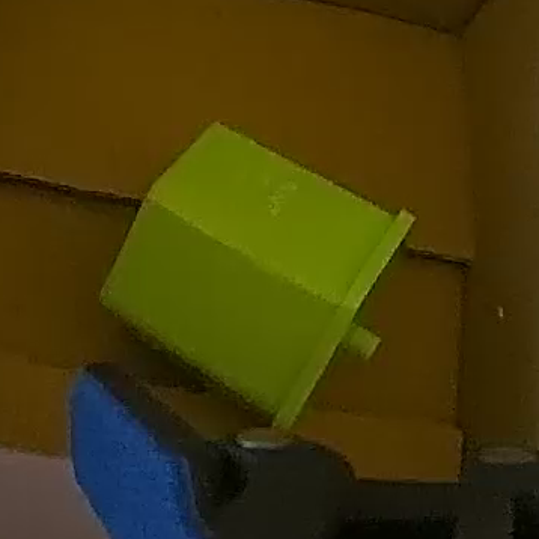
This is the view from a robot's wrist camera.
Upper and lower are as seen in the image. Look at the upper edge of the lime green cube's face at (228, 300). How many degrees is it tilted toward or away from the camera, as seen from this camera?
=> 20° toward.
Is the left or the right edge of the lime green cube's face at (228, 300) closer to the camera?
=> Right.
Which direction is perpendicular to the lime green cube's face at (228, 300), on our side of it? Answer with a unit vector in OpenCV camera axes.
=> (-0.17, 0.31, -0.93)
